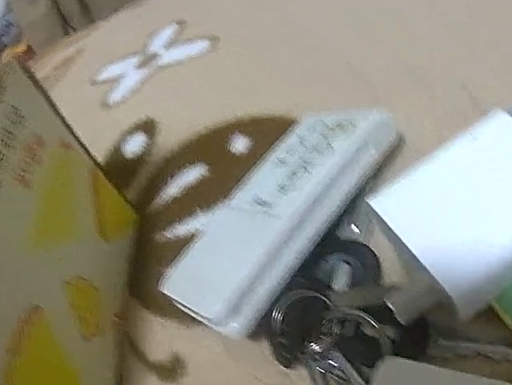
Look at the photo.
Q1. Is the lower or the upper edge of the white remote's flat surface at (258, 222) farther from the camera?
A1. Upper.

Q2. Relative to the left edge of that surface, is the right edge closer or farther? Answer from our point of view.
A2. Closer.

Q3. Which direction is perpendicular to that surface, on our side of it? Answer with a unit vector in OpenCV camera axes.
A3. (-0.55, -0.68, -0.48)

